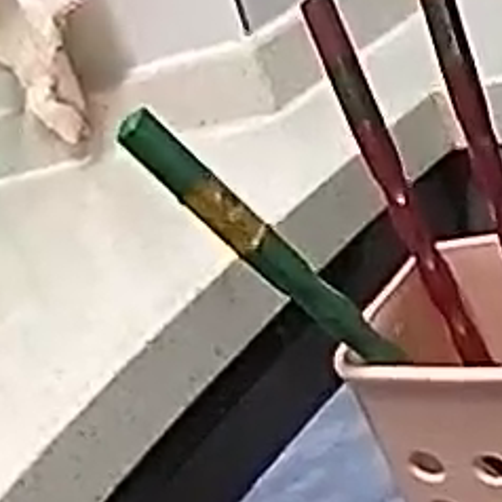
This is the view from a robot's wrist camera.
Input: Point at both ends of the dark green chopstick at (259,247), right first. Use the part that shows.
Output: (400,372) and (123,119)
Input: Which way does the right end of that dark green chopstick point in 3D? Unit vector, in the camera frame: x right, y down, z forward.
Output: [0.71, 0.60, 0.37]
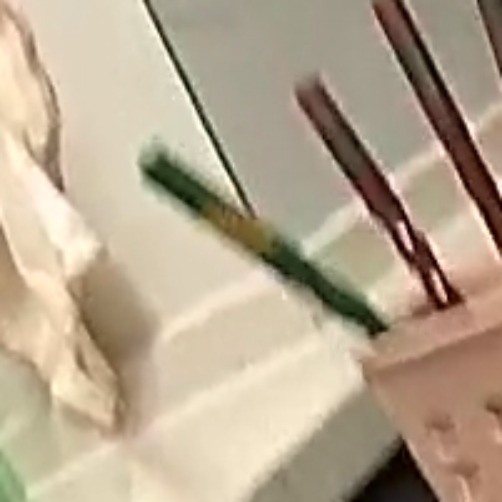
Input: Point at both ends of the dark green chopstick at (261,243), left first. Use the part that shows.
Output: (139,155) and (384,331)
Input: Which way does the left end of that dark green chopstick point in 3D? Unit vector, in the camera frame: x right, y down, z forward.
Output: [-0.81, -0.57, -0.14]
